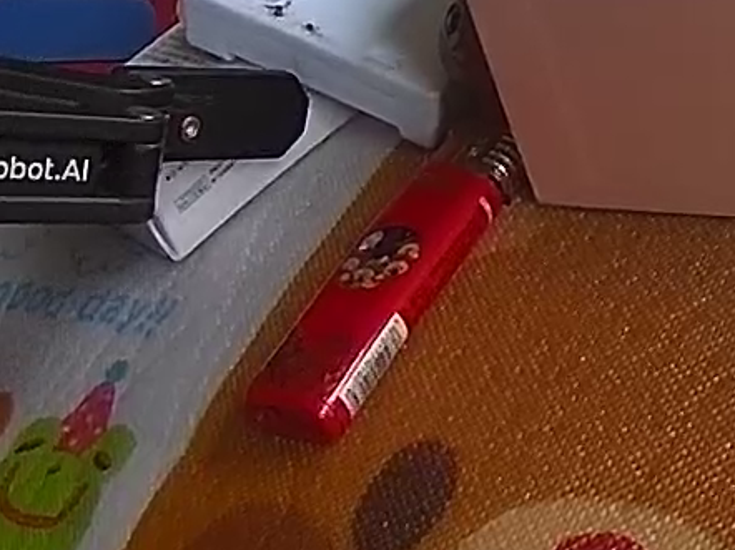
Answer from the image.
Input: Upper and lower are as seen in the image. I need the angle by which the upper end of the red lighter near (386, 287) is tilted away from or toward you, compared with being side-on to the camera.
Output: Away from me by 30 degrees.
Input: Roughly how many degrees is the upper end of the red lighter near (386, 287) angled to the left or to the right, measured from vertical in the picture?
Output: To the right by 38 degrees.
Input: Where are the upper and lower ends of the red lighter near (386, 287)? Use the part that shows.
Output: (508, 141) and (272, 439)
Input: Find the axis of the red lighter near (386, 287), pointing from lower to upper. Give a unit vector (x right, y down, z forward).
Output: (0.58, -0.66, 0.49)
